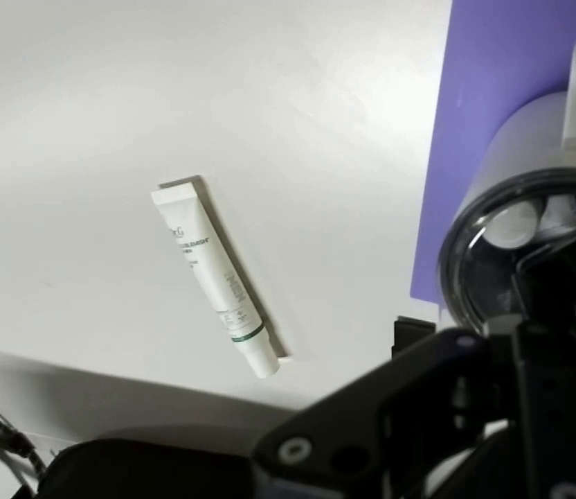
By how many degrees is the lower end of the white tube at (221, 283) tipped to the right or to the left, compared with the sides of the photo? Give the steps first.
Ends: lower (272, 373); upper (167, 186)
Result: 29 deg right
